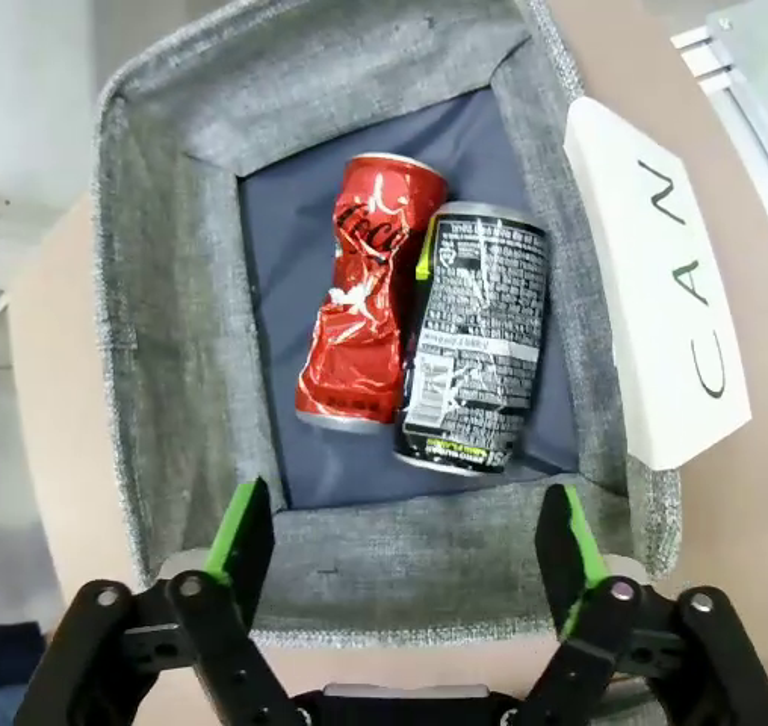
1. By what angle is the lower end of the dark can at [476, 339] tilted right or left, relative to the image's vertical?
Left by 5°
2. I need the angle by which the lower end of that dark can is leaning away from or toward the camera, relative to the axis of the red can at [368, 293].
Away from the camera by 1°
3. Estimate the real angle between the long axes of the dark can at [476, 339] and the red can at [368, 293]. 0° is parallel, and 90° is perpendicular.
3°
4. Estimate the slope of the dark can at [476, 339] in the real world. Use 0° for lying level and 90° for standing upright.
0°
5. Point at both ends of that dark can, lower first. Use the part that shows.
[462, 474] and [485, 203]
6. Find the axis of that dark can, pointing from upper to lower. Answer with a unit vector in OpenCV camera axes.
[-0.09, 1.00, 0.01]
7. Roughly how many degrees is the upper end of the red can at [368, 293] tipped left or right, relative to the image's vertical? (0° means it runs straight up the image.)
Right by 9°
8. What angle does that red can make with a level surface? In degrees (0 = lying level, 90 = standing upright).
1°
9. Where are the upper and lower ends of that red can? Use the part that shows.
[389, 154] and [347, 431]
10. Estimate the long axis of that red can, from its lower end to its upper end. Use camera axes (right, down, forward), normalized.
[0.15, -0.99, -0.01]
